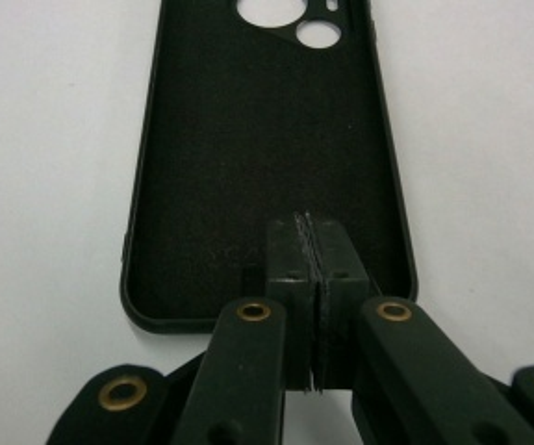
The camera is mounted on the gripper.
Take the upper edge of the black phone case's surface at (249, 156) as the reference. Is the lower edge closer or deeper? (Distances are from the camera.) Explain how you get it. Normal (right, down, forward): (0.00, -0.44, -0.90)
Result: closer
